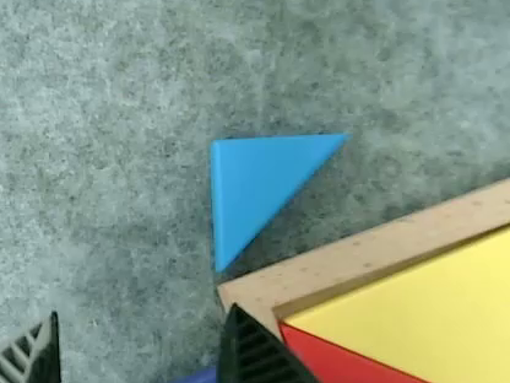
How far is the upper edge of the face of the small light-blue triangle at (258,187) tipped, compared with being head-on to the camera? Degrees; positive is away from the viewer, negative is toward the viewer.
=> 8
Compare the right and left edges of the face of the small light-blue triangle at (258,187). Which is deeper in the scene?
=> the right edge
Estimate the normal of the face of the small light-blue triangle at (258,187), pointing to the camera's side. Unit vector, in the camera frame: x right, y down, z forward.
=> x=0.14, y=-0.13, z=-0.98
